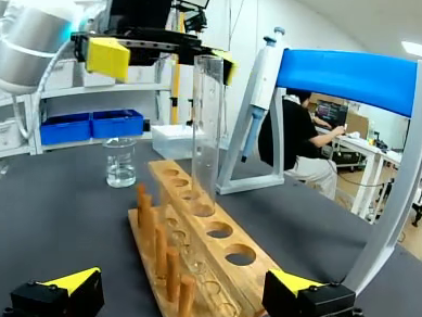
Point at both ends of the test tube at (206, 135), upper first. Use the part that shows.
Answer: (208, 55) and (203, 216)
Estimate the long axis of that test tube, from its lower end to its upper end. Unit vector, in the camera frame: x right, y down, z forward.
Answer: [0.04, -0.92, -0.38]
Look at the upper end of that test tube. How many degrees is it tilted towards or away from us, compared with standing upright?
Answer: 5° towards
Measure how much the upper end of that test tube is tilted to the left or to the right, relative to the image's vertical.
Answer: 2° right
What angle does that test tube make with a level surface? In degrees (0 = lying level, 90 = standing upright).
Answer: 85°
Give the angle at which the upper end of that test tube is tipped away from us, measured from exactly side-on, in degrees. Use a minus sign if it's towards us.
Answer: -19
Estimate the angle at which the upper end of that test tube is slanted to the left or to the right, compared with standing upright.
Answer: 2° left
